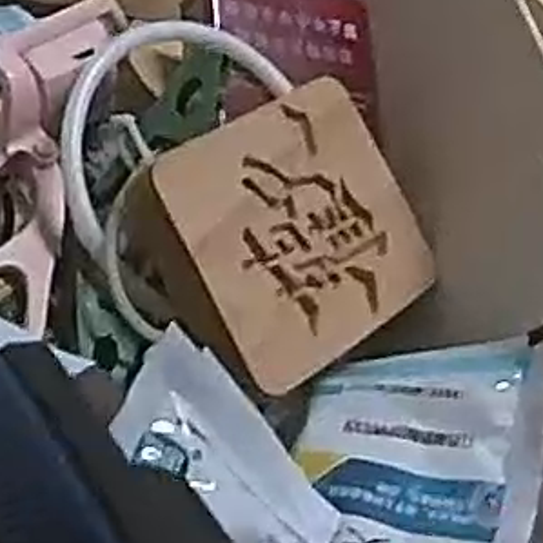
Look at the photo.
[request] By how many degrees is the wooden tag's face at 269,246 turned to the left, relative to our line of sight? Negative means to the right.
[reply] -38
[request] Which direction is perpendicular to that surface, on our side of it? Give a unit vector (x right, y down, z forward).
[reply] x=0.58, y=-0.31, z=-0.75
